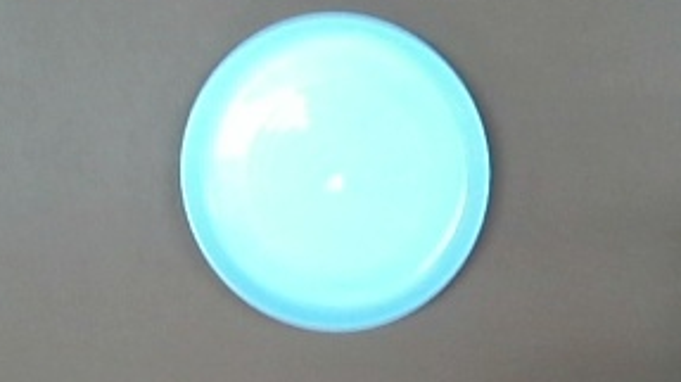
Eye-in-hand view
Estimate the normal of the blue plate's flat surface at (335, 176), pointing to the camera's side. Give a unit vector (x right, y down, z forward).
(-0.09, 0.07, -0.99)

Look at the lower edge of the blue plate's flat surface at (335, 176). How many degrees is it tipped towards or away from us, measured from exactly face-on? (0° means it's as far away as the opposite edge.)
Away by 3°

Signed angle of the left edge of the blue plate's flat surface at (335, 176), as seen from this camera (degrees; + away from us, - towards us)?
6

